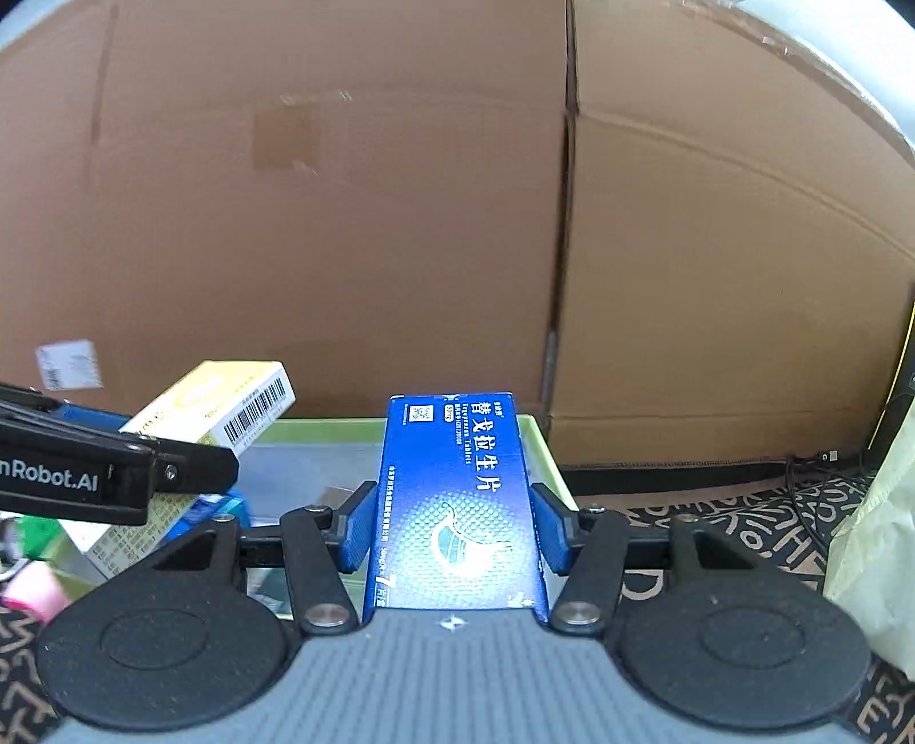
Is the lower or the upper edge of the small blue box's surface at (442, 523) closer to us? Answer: Lower.
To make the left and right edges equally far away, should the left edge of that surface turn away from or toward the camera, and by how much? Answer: Turn it toward the camera by 5 degrees.
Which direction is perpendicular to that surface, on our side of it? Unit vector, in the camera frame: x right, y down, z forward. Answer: (-0.05, -0.85, -0.52)
